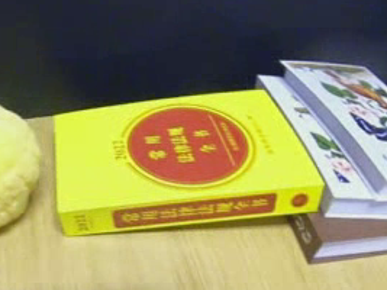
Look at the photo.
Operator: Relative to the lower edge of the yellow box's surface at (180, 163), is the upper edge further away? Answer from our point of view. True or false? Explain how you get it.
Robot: Normal (right, down, forward): [-0.02, -0.77, -0.64]
Result: True.
